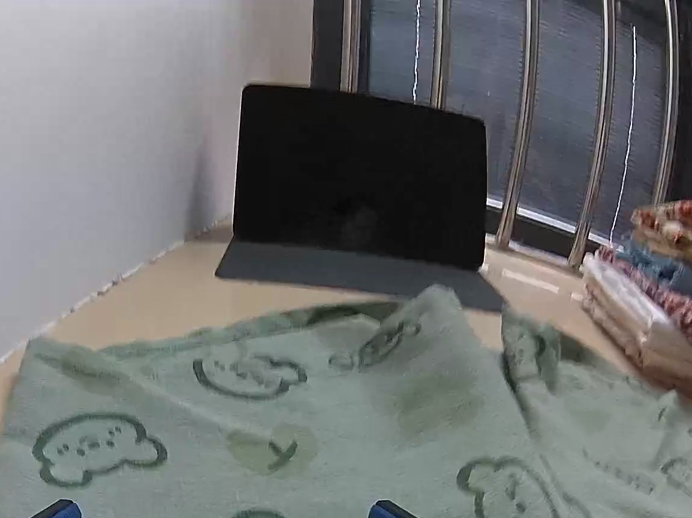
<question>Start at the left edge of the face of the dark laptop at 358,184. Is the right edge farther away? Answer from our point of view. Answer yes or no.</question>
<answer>Yes</answer>
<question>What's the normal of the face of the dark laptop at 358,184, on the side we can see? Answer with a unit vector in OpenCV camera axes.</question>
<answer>[0.13, 0.00, -0.99]</answer>
